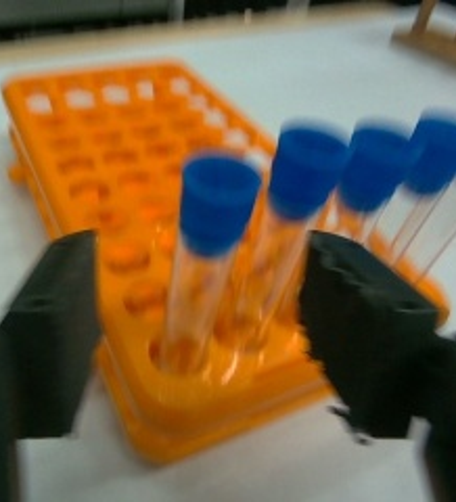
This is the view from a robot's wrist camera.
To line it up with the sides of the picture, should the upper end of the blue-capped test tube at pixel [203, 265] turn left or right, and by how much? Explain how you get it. Ends: upper [229, 157]; lower [176, 374]
Result: Turn it 14° left
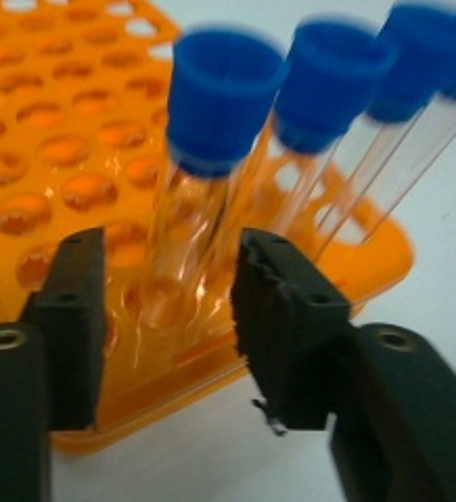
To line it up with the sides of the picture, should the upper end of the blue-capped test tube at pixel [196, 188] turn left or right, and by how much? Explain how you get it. Ends: upper [232, 29]; lower [163, 331]
Result: Turn it 13° left
